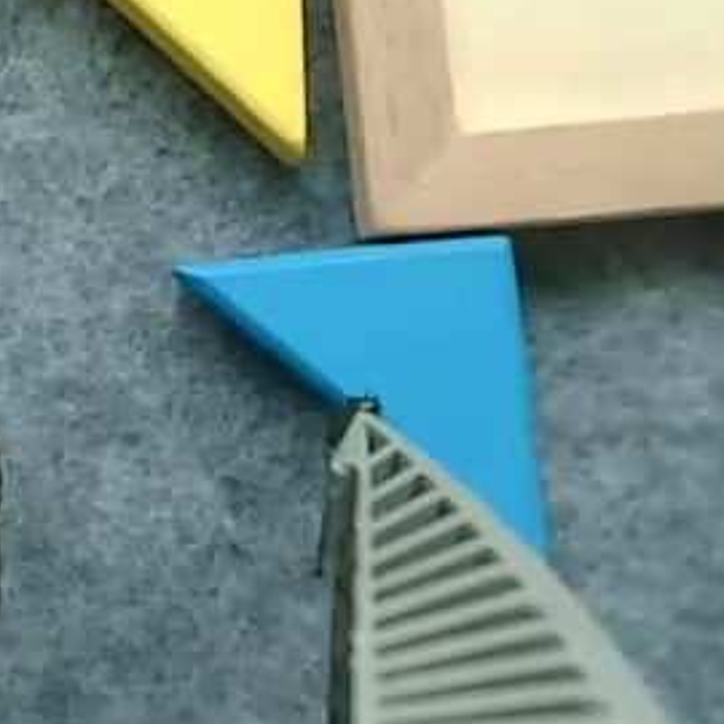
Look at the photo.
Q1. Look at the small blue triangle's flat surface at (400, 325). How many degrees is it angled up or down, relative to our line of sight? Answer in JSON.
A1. {"direction": "down", "degrees": 1}

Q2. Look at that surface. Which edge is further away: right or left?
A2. right

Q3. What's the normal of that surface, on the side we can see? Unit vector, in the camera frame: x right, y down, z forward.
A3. [0.15, 0.04, -0.99]

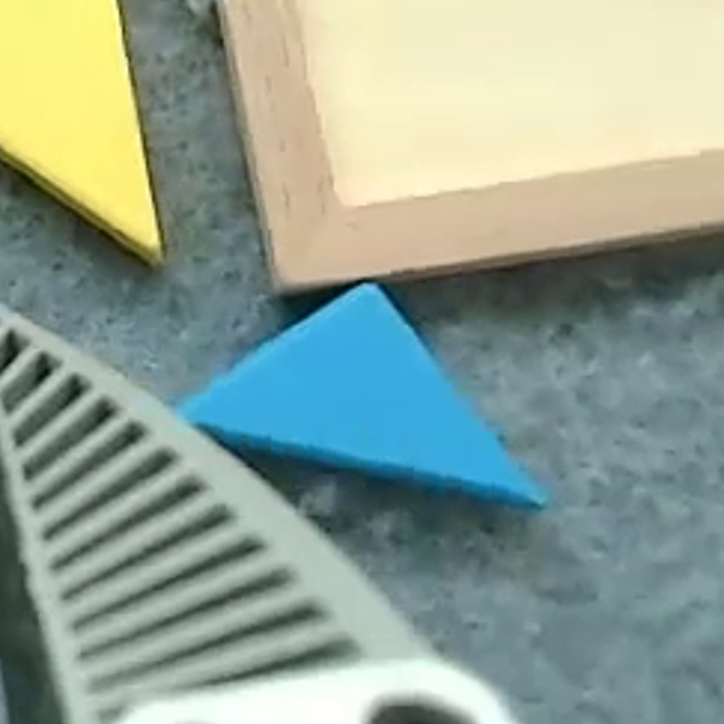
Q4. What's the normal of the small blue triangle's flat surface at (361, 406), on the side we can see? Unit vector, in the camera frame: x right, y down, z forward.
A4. [0.13, -0.14, -0.98]

